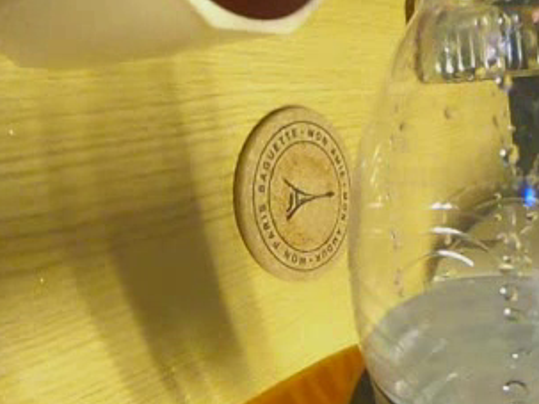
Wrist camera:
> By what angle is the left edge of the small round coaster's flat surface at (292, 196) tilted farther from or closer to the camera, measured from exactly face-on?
closer by 51 degrees
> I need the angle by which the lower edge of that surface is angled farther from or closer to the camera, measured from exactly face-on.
closer by 5 degrees
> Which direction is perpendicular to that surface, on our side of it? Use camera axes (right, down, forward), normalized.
(0.75, -0.05, -0.66)
